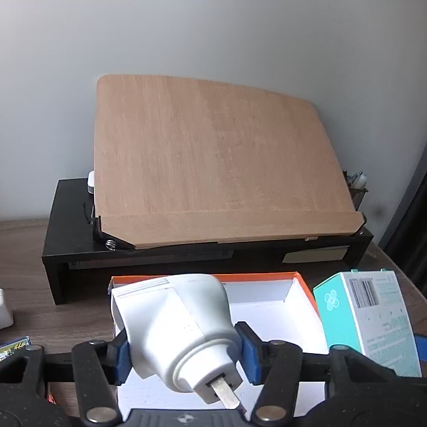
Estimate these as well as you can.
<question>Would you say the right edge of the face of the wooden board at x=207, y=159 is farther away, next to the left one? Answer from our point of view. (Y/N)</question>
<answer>Y</answer>
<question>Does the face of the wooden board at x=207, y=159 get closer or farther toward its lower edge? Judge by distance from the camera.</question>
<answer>closer</answer>
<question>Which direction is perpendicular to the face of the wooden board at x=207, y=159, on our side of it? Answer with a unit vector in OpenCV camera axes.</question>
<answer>(0.33, -0.39, -0.86)</answer>
